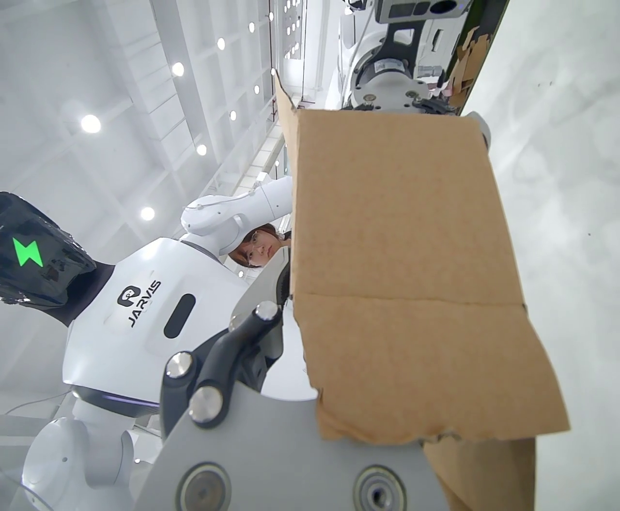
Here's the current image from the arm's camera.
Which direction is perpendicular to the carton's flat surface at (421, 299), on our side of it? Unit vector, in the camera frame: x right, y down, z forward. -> [0.03, -0.39, -0.92]
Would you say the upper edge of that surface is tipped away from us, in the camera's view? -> Yes.
